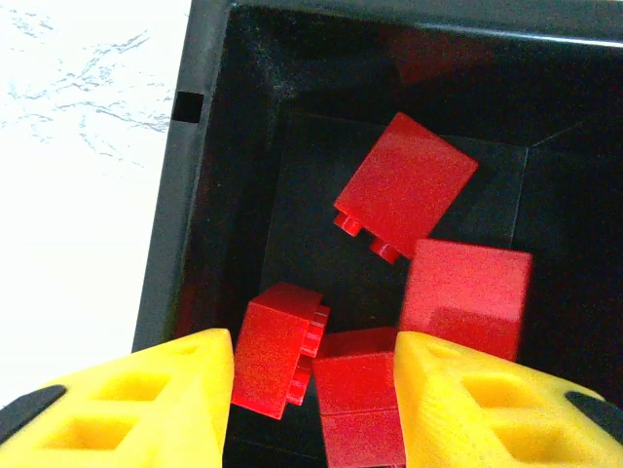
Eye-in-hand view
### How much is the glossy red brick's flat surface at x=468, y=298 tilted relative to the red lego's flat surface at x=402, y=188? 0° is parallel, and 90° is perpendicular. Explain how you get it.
Normal (right, down, forward): (-0.17, -0.05, -0.98)
Other normal: (-0.11, 0.01, -0.99)
Result: 5 degrees.

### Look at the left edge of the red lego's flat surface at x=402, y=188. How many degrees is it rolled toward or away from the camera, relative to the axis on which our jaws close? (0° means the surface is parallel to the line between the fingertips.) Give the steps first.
Normal (right, down, forward): (-0.11, 0.01, -0.99)
Line between the fingertips: (1.00, 0.01, -0.01)
Result: Away from the camera by 5 degrees.

